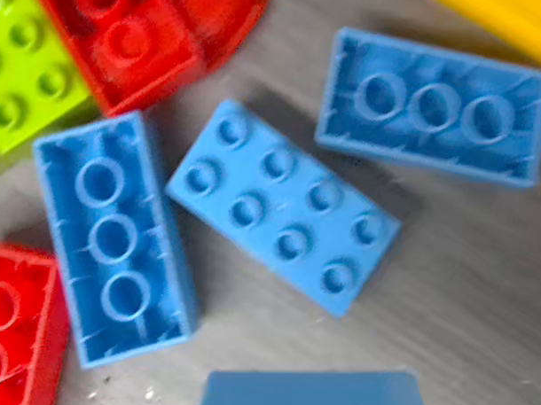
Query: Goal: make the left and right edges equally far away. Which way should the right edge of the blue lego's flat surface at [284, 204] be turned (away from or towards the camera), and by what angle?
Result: turn it away from the camera by 5 deg
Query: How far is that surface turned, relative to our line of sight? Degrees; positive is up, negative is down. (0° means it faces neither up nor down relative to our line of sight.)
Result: 1
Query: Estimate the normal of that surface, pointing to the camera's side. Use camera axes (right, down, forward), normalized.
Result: [-0.11, -0.02, -0.99]
